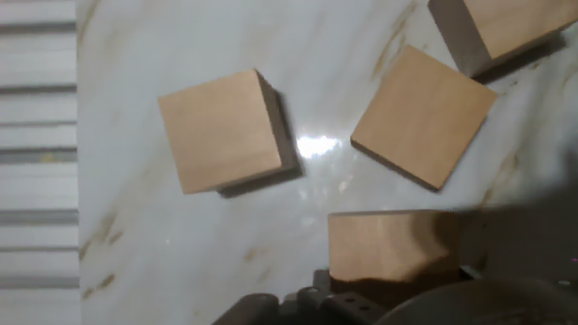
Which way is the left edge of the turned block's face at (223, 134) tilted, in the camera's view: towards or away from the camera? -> away
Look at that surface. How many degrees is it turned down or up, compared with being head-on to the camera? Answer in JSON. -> {"direction": "up", "degrees": 6}
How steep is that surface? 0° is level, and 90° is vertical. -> 1°
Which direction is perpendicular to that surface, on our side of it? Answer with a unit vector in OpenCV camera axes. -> x=-0.14, y=-0.04, z=-0.99
